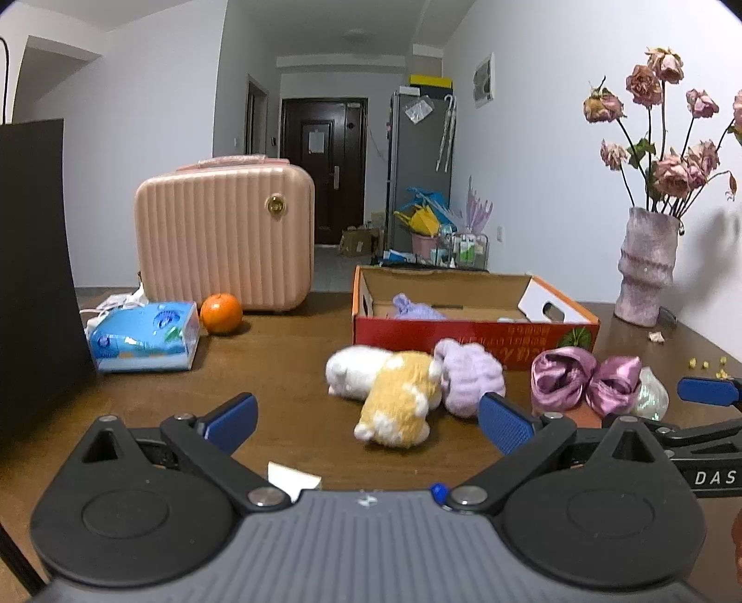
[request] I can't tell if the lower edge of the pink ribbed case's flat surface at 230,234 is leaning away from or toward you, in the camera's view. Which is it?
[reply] Away
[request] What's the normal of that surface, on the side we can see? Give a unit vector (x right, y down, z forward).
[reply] x=0.08, y=0.34, z=-0.94
